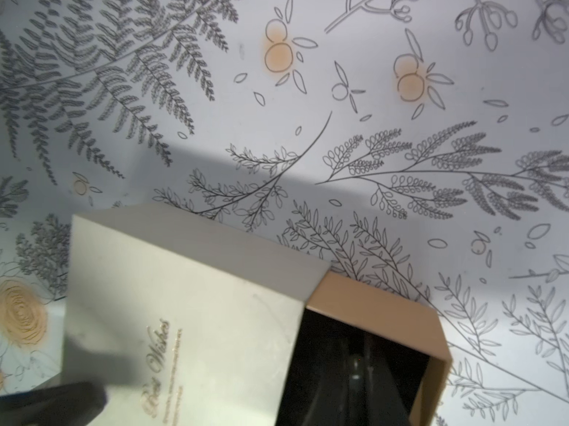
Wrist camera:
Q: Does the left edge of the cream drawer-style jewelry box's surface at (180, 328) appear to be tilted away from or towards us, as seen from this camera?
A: away
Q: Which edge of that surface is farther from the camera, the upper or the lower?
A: the lower edge
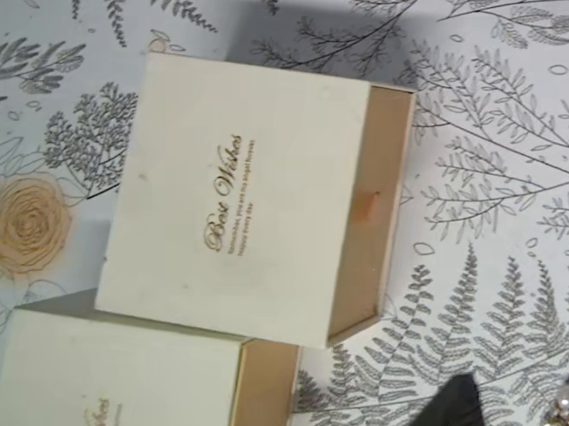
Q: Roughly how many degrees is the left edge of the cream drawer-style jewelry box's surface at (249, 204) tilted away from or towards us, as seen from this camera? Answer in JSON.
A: {"direction": "away", "degrees": 40}
